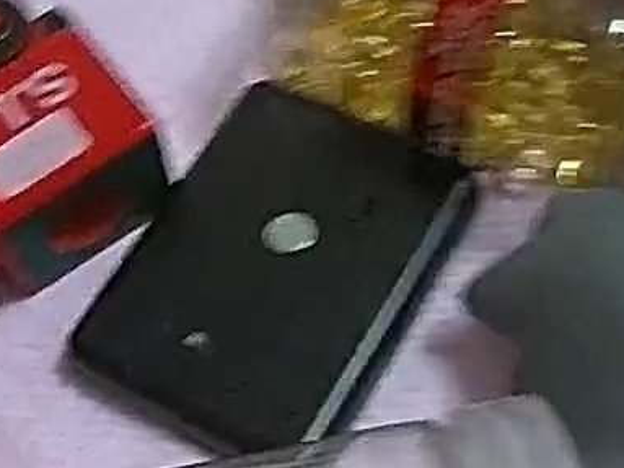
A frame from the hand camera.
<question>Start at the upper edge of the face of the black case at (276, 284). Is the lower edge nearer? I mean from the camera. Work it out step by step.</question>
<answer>Normal (right, down, forward): x=-0.07, y=-0.49, z=-0.87
Result: Yes</answer>
